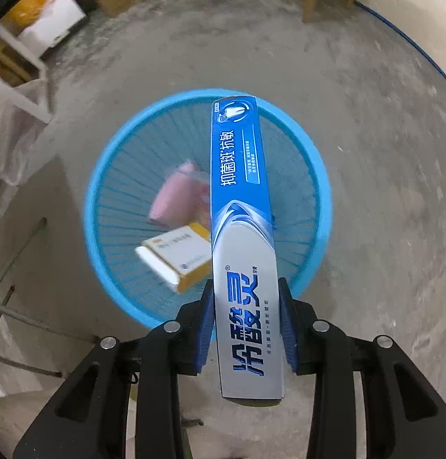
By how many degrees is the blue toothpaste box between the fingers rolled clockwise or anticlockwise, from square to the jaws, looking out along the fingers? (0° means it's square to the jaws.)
Anticlockwise by 5°
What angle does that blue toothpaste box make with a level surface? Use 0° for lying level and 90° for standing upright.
16°
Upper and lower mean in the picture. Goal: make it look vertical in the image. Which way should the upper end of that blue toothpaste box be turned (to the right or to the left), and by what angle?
Turn it to the right by 4°
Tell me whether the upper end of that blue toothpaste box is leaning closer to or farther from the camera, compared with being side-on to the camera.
Farther from the camera
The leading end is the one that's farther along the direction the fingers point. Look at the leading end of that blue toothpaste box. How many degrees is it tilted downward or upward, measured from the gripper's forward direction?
Upward by 56°
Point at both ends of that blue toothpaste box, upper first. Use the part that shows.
232,96 and 255,401
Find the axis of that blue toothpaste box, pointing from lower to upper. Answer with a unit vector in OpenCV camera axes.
x=-0.04, y=-0.94, z=0.35
